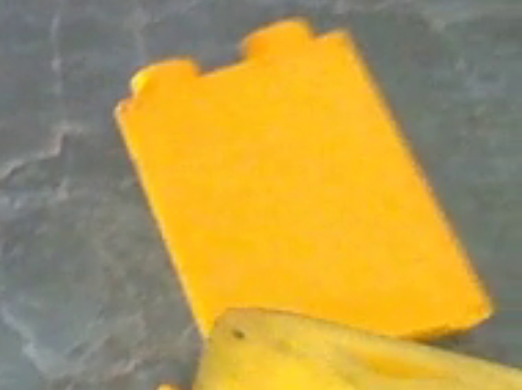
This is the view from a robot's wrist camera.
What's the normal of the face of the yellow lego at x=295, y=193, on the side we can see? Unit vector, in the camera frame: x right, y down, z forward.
[-0.07, -0.17, -0.98]

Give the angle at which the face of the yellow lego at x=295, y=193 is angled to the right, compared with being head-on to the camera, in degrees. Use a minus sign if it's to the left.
-3

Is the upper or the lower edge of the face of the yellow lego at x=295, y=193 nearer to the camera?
lower

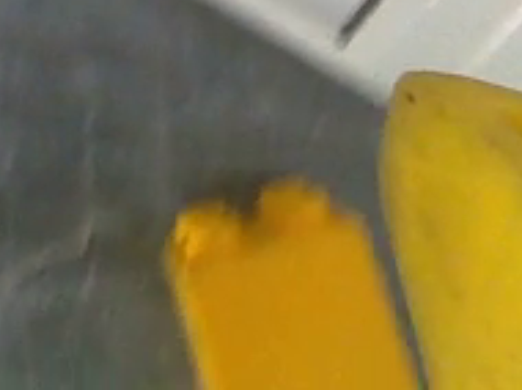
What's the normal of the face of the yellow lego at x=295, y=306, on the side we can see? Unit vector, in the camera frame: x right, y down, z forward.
[0.15, 0.05, -0.99]

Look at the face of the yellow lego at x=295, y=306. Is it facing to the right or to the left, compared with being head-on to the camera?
right

